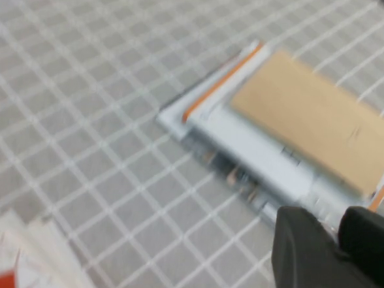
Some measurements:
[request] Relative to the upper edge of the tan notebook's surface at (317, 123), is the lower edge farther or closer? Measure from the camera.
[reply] Closer
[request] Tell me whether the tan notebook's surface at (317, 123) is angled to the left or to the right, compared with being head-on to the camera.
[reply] To the right
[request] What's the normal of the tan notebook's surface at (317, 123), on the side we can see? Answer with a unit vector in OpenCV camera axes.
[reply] [0.19, -0.50, -0.85]
